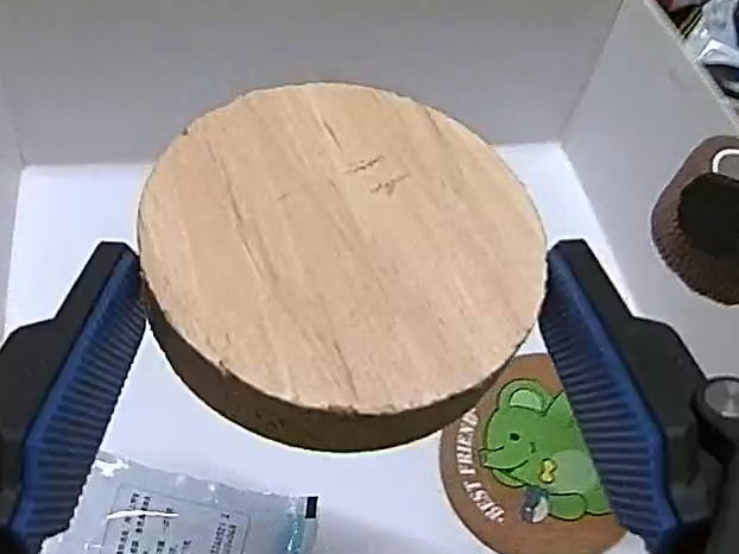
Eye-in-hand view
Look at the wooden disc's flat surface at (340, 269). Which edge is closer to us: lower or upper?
Lower
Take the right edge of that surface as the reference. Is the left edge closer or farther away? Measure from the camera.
Closer
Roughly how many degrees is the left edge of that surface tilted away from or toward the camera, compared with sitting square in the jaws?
Toward by 6°
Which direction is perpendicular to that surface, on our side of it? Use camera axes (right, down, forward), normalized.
[0.15, -0.53, -0.83]
